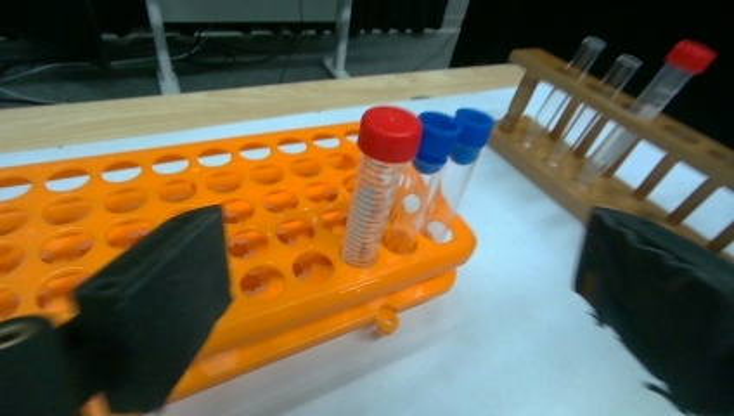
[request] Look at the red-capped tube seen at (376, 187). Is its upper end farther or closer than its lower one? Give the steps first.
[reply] Ends: upper (398, 107); lower (354, 265)
Axis, lower to upper (right, down, forward): x=0.18, y=-0.68, z=-0.71
Result: Closer.
